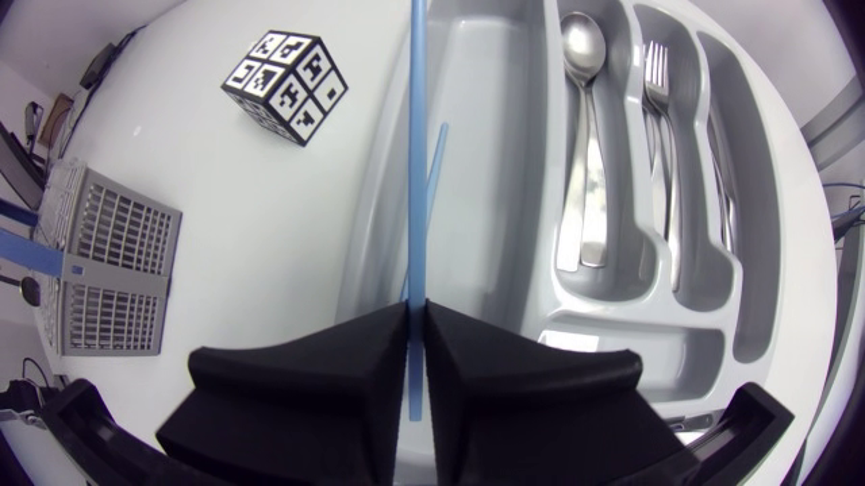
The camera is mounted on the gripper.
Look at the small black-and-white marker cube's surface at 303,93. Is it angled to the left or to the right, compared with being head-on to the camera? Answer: to the right
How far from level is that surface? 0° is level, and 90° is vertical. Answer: 89 deg
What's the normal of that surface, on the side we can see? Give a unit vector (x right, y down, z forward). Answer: (0.85, 0.48, -0.22)
